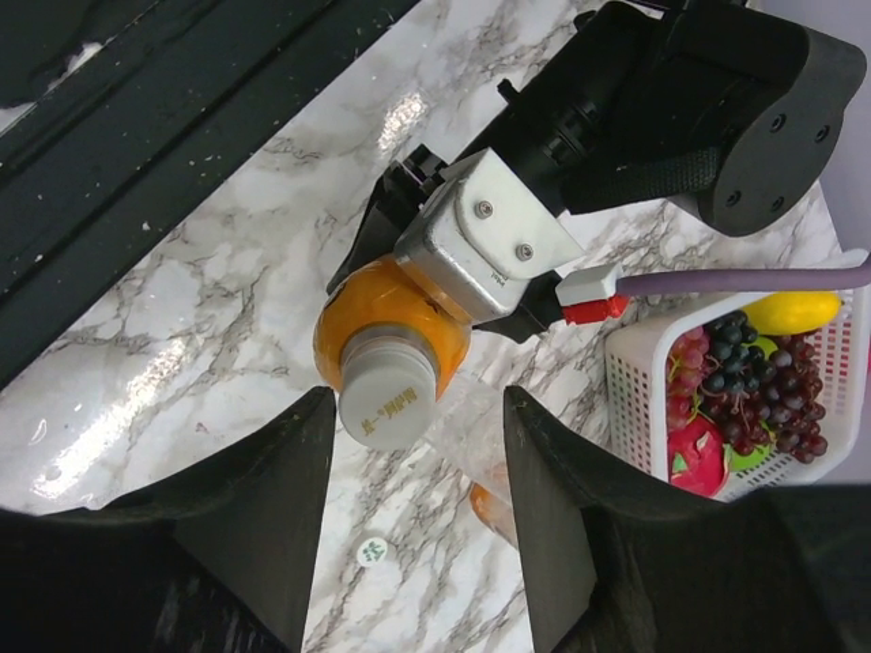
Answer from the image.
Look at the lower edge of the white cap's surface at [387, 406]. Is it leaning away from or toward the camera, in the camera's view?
Away.
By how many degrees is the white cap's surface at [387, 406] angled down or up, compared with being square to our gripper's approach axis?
Up by 28 degrees.
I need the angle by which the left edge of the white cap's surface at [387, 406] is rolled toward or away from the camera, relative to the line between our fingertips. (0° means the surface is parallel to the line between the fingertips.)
Toward by 2 degrees.
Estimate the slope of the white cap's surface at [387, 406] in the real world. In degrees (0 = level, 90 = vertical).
27 degrees.
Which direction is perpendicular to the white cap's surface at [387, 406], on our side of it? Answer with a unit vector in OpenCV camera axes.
[0.03, 0.37, -0.93]
